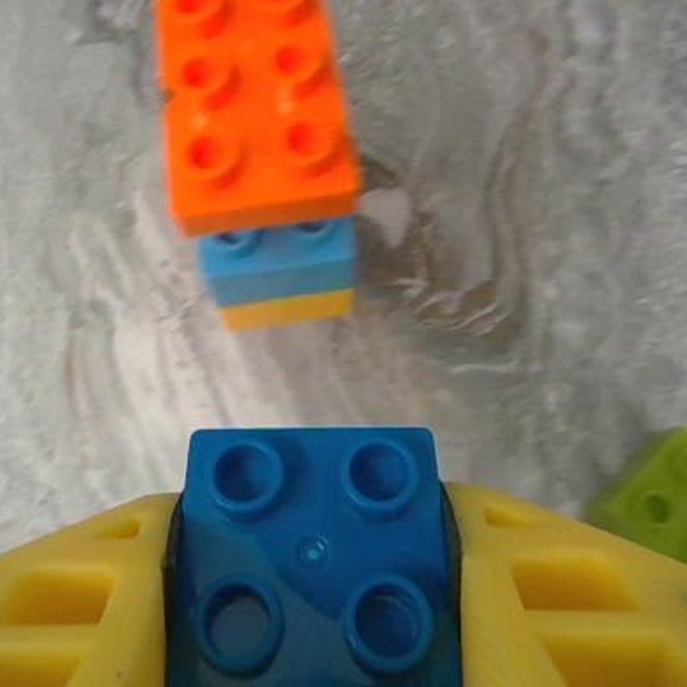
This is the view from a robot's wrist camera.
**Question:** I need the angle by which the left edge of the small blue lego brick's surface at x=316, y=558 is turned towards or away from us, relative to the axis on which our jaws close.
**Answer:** away from us by 2°

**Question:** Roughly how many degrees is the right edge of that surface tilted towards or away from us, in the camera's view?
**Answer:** towards us by 1°

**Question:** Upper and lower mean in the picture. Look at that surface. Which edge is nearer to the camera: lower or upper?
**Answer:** the lower edge

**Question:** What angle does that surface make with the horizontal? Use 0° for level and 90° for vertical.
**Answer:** 15°

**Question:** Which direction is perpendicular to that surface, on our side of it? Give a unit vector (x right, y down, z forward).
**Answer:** x=0.01, y=-0.51, z=-0.86

